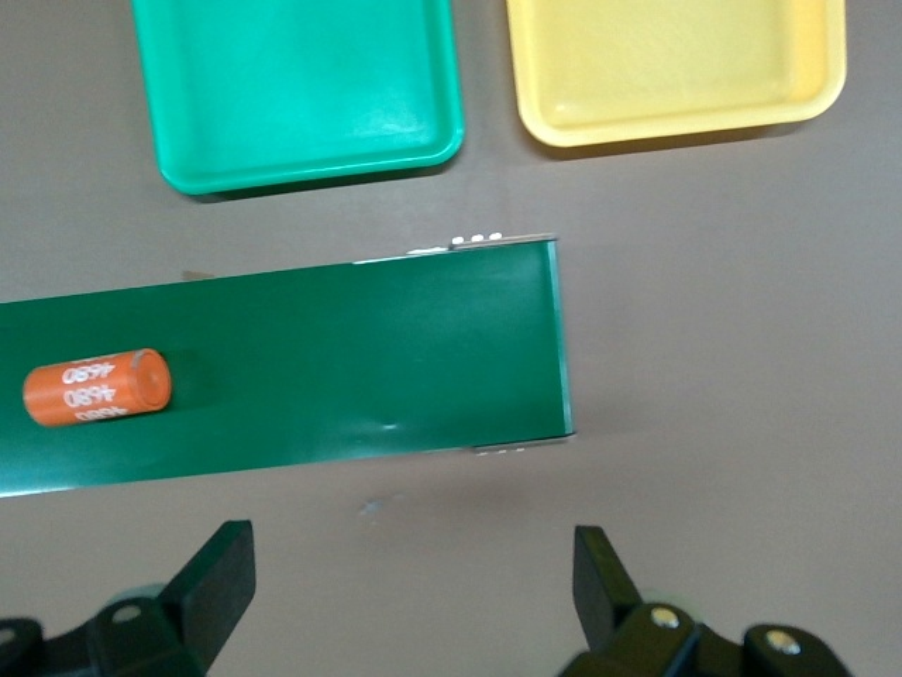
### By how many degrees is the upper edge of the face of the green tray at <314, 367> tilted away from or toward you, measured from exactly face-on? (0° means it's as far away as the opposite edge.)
7° toward

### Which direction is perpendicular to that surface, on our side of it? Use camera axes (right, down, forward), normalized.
[0.00, 0.07, -1.00]

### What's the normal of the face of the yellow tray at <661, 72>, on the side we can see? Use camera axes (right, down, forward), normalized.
[-0.01, 0.09, -1.00]

